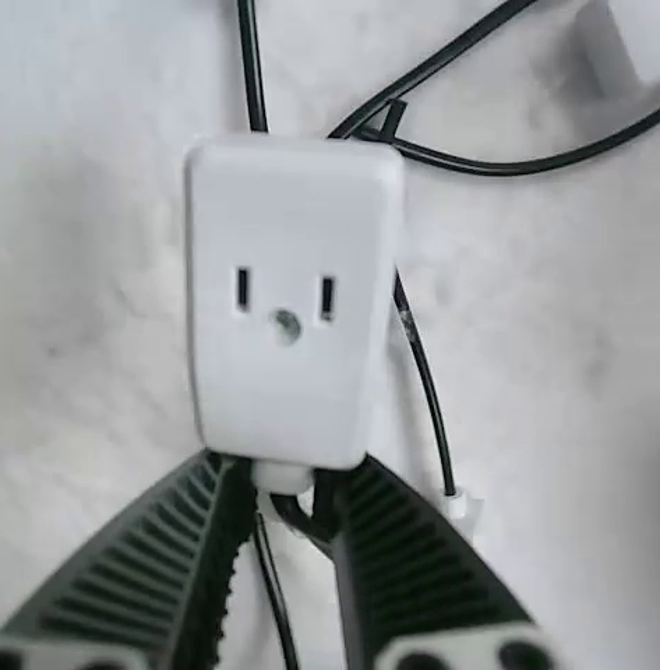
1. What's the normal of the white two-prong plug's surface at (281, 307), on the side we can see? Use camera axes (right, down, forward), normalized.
x=-0.14, y=0.43, z=-0.89
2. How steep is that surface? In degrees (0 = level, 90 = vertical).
14 deg
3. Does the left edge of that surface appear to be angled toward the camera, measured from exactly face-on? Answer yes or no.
No
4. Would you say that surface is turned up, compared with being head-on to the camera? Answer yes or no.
No
